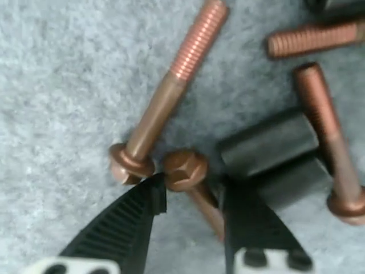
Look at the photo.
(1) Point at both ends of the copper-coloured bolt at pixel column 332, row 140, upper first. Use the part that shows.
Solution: column 307, row 63 and column 357, row 224
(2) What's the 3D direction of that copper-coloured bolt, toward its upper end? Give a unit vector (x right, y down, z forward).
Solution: (-0.46, -0.81, -0.35)
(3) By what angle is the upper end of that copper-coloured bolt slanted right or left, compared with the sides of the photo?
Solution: 17° left
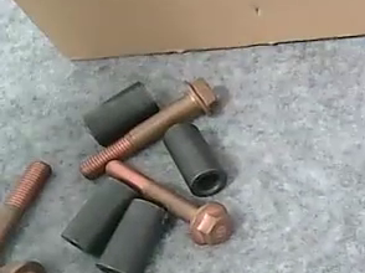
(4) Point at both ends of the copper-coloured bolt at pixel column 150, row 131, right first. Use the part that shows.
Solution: column 213, row 91 and column 82, row 173
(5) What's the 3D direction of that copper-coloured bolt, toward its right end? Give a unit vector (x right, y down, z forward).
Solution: (0.82, -0.57, -0.07)
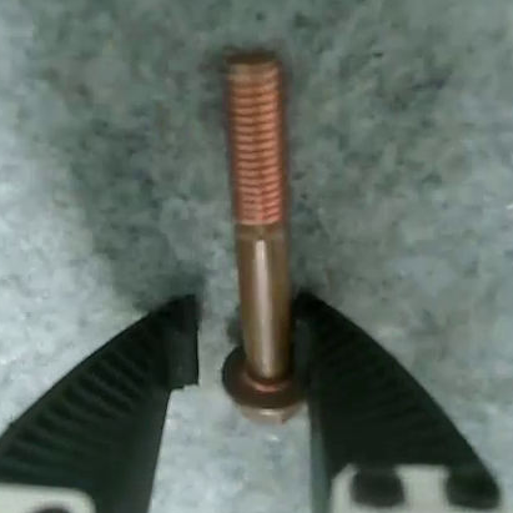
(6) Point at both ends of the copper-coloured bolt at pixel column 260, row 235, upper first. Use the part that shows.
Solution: column 256, row 52 and column 265, row 422
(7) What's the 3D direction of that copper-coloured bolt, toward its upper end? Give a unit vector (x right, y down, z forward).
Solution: (-0.02, -0.82, -0.57)
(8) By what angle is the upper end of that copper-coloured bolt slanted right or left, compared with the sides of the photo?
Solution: 1° left
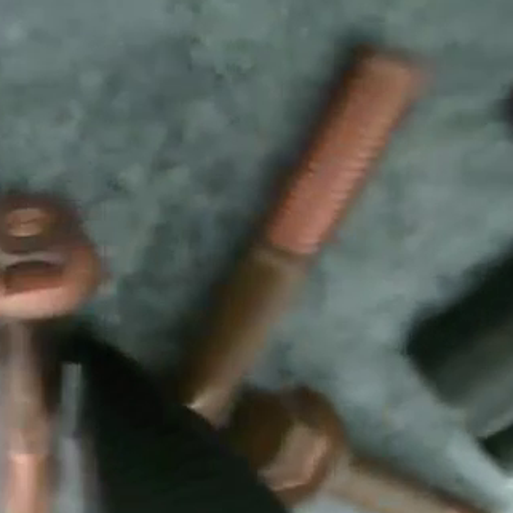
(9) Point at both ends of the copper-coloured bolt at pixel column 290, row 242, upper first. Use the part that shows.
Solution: column 402, row 59 and column 189, row 408
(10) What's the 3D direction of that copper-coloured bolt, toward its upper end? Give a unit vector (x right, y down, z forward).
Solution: (0.45, -0.80, -0.40)
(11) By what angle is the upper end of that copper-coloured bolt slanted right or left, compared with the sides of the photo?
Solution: 31° right
